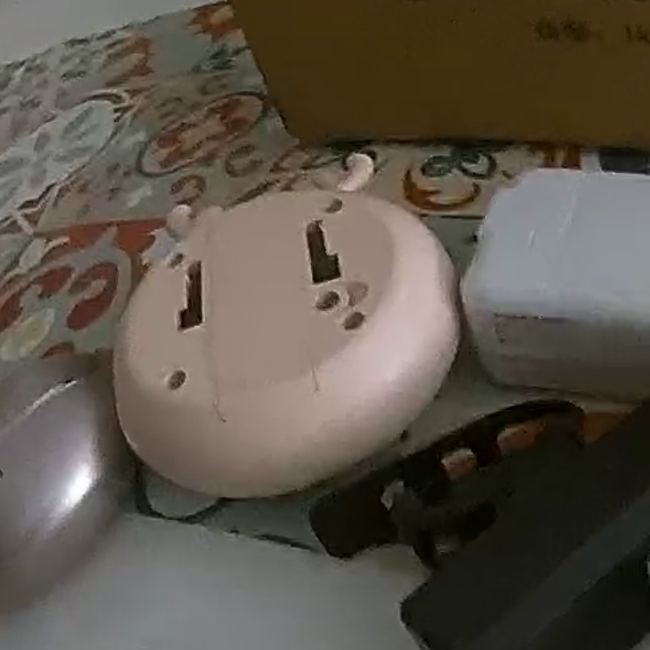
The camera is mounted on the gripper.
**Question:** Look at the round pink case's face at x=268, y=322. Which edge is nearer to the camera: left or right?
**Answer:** right

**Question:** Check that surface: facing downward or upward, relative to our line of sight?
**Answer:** up

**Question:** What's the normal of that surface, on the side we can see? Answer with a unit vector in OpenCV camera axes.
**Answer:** x=-0.29, y=-0.62, z=-0.73

